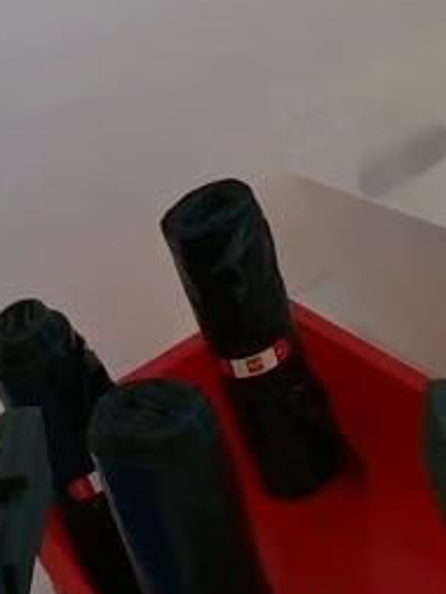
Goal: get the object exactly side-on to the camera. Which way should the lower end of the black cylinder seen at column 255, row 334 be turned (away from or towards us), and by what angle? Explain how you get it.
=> Ends: lower column 307, row 494; upper column 206, row 185
Axis, upper to lower (right, down, forward): [0.27, 0.80, 0.53]
Result: turn it 36 degrees towards us
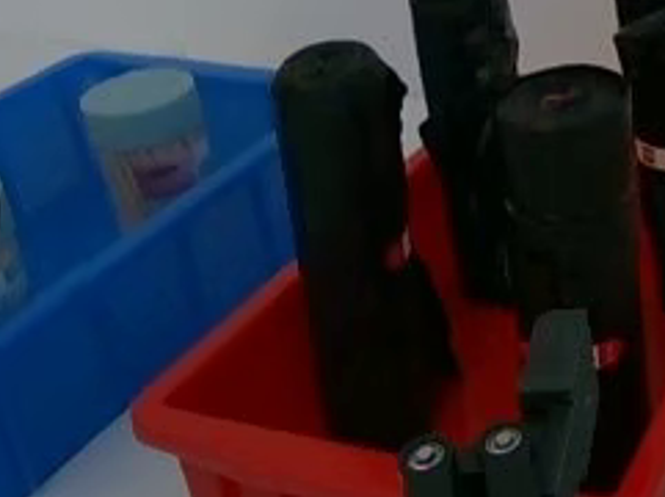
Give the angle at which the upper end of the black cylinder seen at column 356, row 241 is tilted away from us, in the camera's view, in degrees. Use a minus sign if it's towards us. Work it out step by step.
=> Ends: upper column 324, row 42; lower column 391, row 449
Axis, lower to upper (right, down, forward): [-0.17, -0.81, -0.56]
Result: -35
